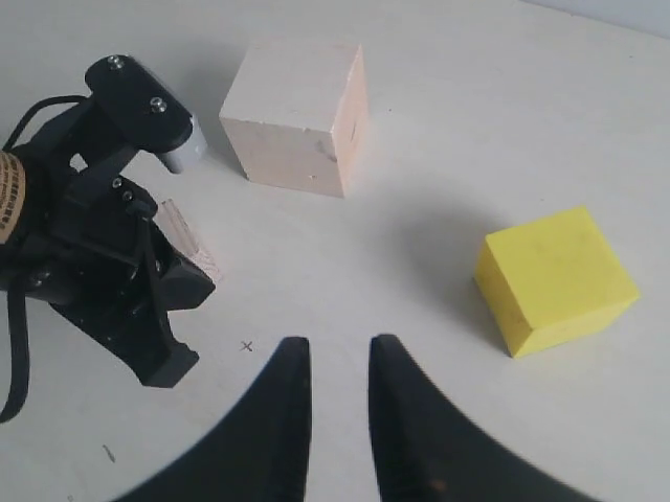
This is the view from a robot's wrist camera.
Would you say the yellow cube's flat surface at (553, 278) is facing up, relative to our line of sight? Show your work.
Normal (right, down, forward): [-0.15, -0.42, -0.90]
Result: Yes.
